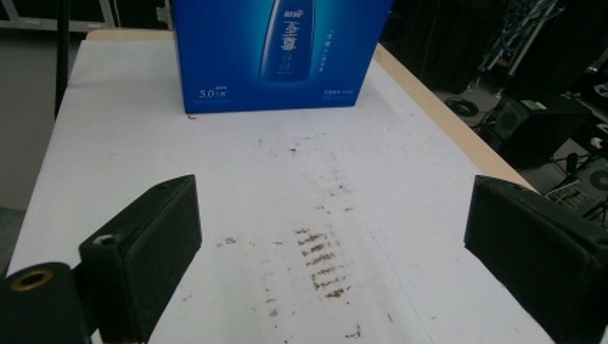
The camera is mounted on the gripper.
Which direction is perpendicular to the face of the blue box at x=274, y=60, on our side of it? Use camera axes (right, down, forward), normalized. x=0.31, y=0.72, z=-0.63
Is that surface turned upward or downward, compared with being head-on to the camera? down
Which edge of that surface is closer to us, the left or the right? left
